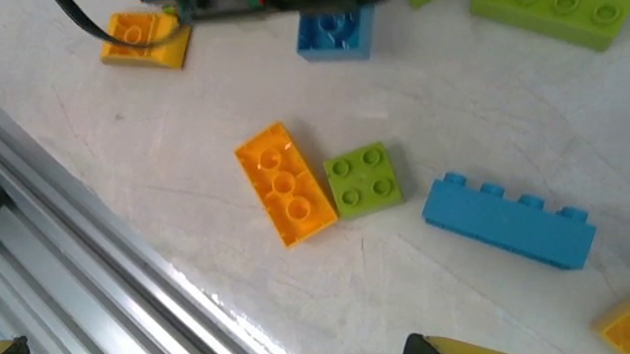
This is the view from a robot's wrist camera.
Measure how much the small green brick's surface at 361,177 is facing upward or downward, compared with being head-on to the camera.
11 degrees up
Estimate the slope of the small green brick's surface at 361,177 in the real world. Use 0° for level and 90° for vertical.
2 degrees
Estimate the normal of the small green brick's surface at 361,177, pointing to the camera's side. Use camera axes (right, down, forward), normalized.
x=-0.21, y=-0.20, z=-0.96
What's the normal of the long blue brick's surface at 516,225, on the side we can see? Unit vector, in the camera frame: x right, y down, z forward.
x=-0.22, y=-0.19, z=-0.96
